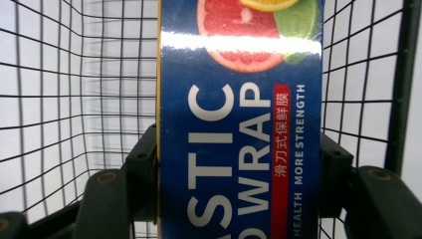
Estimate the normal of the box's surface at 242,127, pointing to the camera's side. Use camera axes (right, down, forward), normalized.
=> (0.00, 0.03, -1.00)
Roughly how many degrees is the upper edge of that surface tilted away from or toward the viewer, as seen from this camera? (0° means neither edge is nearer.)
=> Toward by 4°
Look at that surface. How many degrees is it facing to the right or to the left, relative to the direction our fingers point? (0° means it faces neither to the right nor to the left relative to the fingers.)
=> Left by 1°
